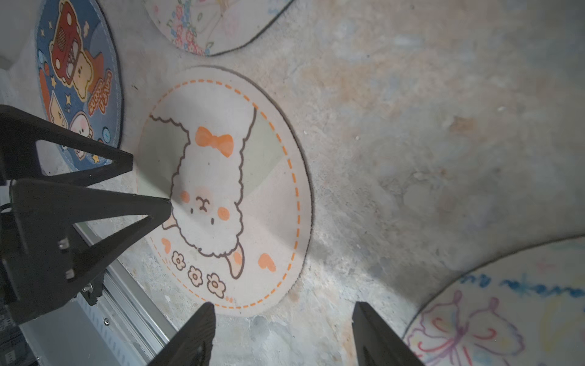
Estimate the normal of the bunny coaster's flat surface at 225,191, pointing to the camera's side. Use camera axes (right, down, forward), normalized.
(-0.42, 0.14, -0.90)
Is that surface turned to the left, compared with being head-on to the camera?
yep
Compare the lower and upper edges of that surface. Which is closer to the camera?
upper
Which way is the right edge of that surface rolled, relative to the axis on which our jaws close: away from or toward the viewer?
toward
